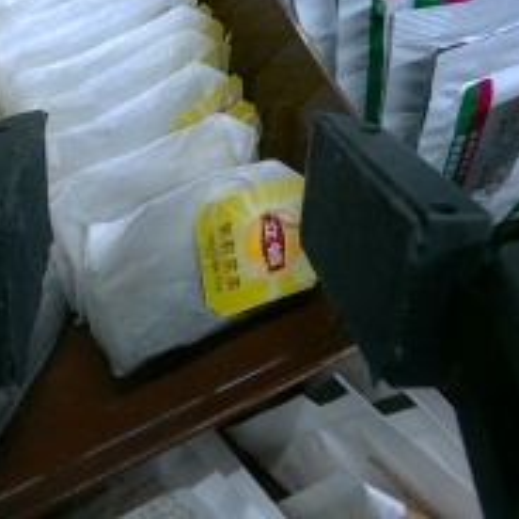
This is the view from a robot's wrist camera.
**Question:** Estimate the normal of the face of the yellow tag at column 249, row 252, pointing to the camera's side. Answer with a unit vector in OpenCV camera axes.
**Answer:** (0.44, 0.04, -0.90)

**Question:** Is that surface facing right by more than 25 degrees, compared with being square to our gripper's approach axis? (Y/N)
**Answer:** N

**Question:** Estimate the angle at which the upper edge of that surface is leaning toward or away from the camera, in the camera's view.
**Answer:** 2 degrees toward

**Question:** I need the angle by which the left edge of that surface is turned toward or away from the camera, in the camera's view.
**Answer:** 25 degrees toward

